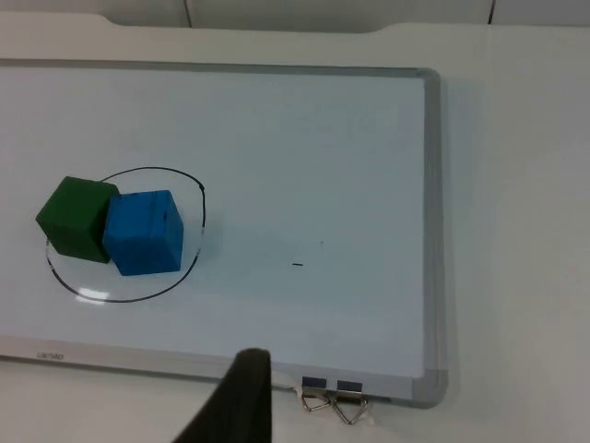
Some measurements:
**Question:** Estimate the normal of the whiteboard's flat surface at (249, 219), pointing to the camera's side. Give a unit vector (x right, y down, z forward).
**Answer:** [-0.07, -0.66, -0.75]

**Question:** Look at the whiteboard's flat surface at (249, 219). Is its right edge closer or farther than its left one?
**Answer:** closer

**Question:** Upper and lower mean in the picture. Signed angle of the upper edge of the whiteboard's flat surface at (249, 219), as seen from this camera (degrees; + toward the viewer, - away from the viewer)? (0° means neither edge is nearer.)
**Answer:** -42

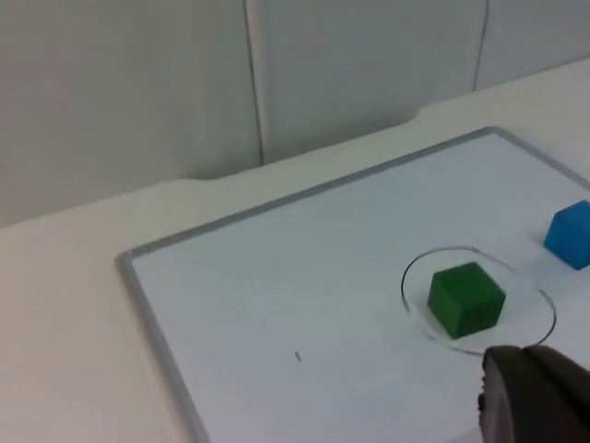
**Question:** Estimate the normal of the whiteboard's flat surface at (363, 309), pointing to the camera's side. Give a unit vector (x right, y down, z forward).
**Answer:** [-0.03, -0.78, -0.62]

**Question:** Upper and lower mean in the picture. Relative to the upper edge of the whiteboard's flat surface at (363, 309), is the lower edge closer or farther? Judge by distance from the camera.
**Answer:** closer

